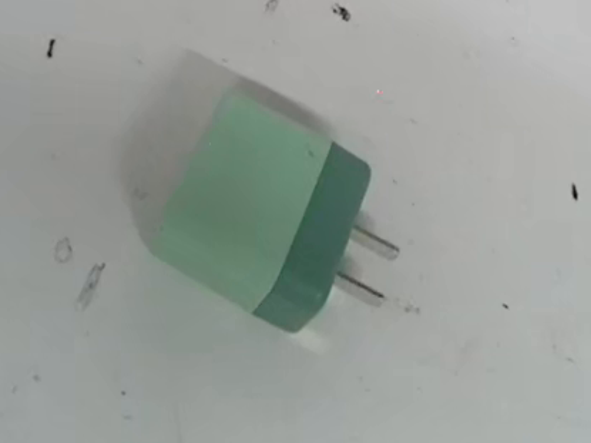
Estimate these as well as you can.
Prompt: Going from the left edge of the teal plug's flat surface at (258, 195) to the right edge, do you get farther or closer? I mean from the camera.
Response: Farther

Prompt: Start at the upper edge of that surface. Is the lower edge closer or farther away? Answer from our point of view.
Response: Closer

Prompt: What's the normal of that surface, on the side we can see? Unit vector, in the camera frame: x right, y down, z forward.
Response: x=0.22, y=-0.24, z=-0.94

